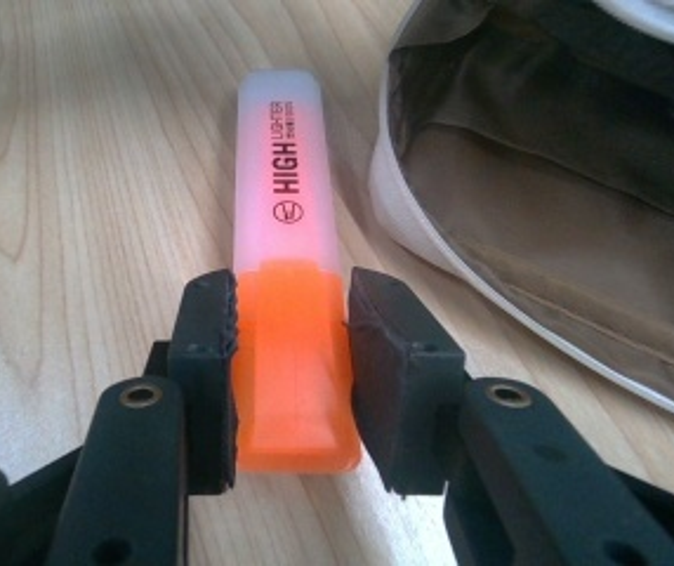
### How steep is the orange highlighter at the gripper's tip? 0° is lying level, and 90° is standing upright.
5°

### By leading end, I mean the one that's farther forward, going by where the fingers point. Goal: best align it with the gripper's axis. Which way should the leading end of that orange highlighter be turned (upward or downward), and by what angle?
turn it down by 39°

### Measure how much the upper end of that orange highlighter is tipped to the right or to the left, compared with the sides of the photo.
left by 3°

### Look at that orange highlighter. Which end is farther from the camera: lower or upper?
upper

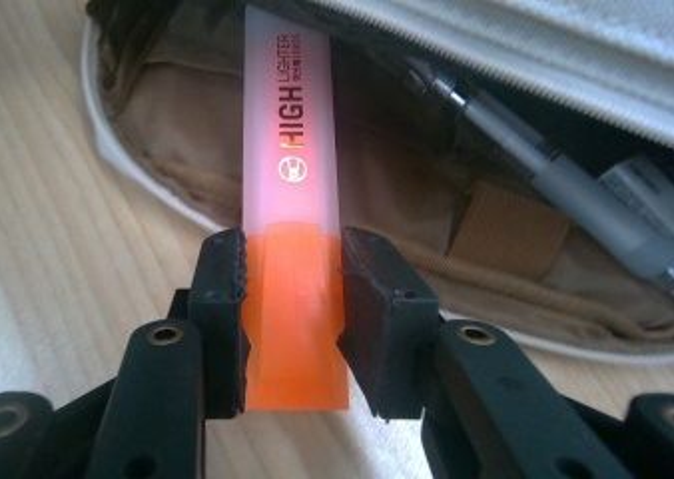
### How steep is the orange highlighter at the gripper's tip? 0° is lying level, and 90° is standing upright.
2°

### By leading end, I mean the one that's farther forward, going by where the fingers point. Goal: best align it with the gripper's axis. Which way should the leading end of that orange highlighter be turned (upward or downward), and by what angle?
turn it down by 51°

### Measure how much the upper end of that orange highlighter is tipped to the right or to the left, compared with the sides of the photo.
left by 2°

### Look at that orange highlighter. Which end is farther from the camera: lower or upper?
upper

